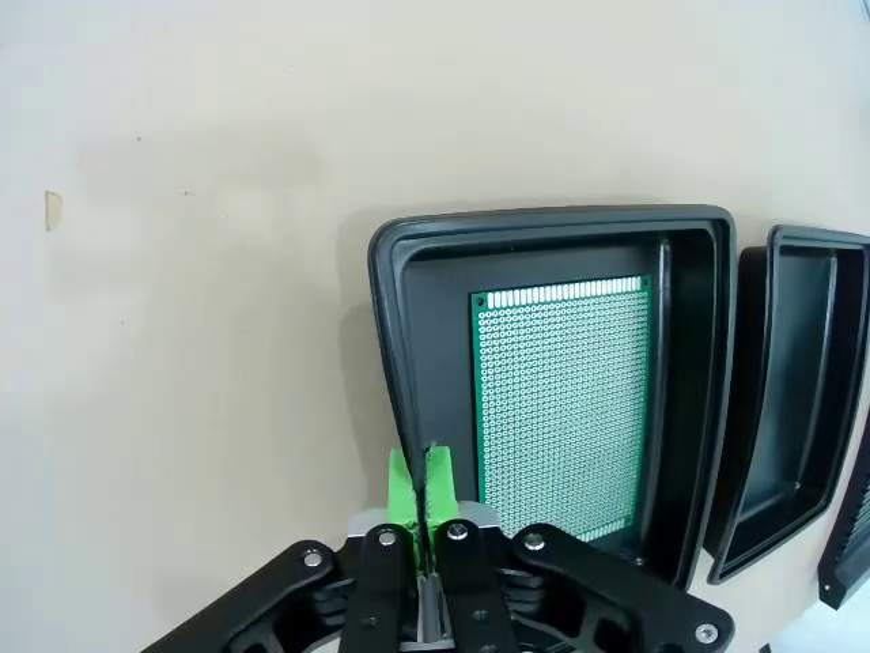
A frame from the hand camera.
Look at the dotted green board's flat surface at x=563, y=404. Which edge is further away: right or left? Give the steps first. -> Normal (right, down, forward): (0.28, 0.18, -0.94)
Result: The right edge.
